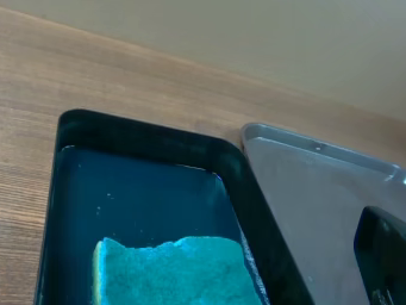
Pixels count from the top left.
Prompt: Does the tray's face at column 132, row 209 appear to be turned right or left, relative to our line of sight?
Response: right

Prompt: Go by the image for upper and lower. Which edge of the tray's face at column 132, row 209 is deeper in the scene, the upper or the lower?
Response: upper

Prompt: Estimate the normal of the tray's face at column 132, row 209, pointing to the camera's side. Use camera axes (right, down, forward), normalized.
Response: (0.39, -0.73, -0.56)

